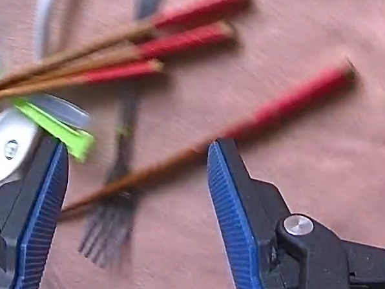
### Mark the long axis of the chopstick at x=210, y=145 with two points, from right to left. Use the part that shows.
x=353, y=66 and x=60, y=211

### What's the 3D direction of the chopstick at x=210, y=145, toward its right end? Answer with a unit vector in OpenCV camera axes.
x=0.73, y=-0.37, z=-0.57

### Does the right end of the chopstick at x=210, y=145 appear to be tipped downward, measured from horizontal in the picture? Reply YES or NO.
NO

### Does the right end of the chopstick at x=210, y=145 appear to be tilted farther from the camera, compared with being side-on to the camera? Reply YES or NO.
NO

